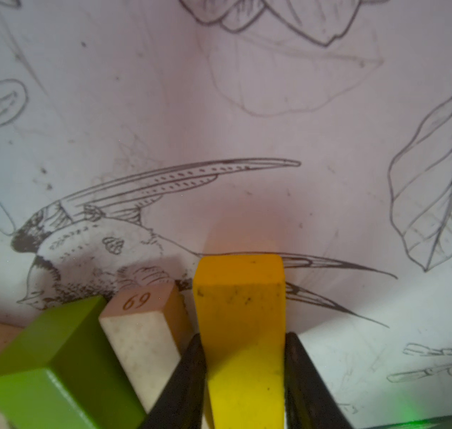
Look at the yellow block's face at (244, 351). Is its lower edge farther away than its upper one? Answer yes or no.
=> Yes.
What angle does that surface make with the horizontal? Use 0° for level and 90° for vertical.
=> 4 degrees.
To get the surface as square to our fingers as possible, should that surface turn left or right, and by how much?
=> Turn it 1 degree left.
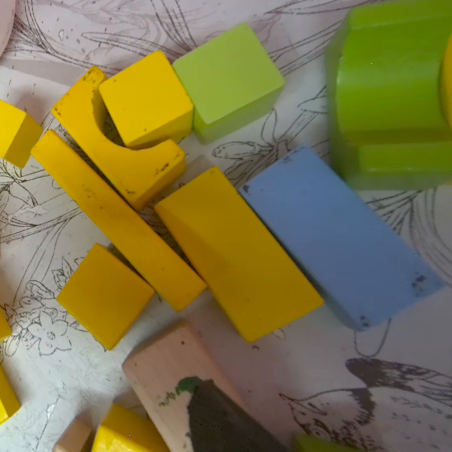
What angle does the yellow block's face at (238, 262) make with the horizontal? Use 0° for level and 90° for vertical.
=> 1 degree.
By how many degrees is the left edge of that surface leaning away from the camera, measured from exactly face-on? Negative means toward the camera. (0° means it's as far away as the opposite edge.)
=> -8
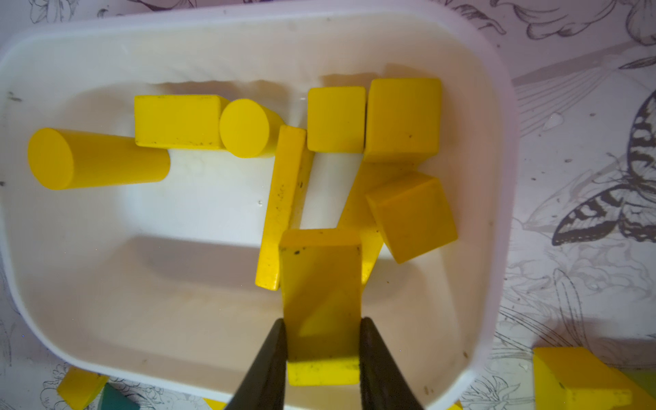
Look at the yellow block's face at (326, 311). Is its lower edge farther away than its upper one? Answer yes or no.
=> Yes.
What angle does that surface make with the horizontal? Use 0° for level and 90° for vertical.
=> 10 degrees.
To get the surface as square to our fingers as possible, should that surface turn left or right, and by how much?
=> Turn it 2 degrees left.
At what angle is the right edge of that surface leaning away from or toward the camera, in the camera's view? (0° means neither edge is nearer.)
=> 2 degrees away.
